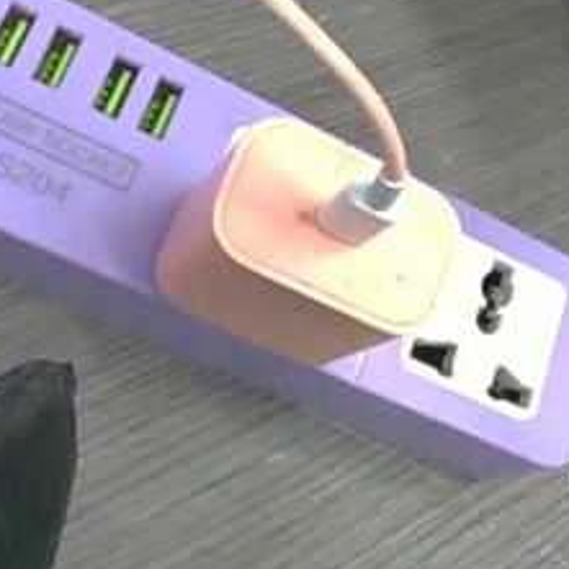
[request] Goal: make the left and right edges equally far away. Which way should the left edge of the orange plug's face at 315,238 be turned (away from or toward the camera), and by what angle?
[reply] Turn it 18° away from the camera.
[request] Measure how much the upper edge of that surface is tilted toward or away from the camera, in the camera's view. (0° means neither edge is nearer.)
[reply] 14° away.
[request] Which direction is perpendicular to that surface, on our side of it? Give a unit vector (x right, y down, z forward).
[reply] (0.27, -0.19, -0.94)
